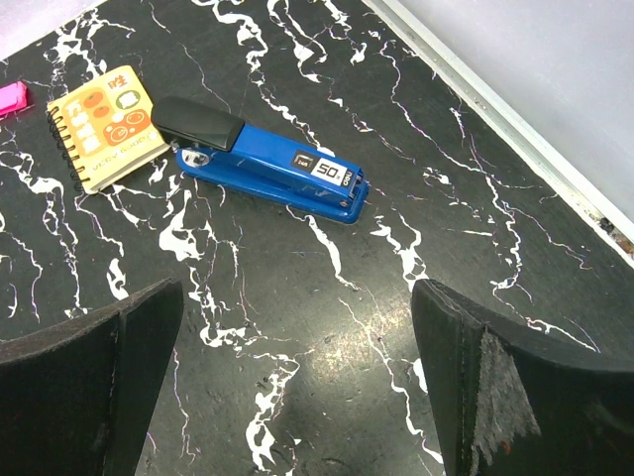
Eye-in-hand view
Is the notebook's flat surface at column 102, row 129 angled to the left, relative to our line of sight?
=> Yes.
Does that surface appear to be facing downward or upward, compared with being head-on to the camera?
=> Up.
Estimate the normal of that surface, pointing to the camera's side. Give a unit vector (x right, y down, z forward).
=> (-0.12, -0.36, -0.93)
